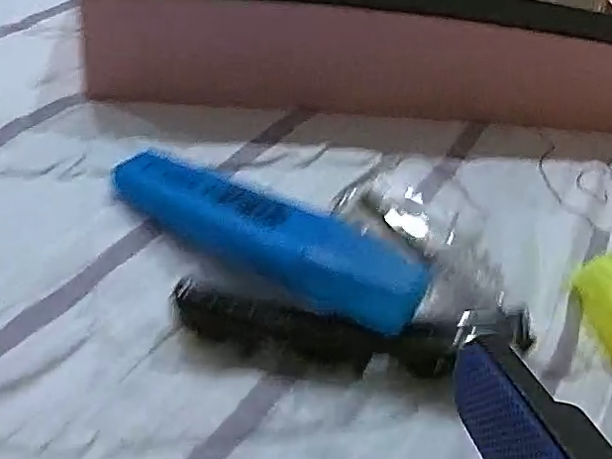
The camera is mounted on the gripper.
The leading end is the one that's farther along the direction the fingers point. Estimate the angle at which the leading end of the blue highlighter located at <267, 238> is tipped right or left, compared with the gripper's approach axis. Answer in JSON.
{"direction": "left", "degrees": 48}
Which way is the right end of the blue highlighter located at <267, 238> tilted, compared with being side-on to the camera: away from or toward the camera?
toward
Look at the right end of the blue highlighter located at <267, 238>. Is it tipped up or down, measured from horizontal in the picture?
down
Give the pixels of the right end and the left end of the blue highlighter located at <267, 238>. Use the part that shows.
<418, 308> and <115, 165>
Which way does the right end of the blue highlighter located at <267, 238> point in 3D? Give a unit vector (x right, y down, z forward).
x=0.83, y=0.37, z=-0.42
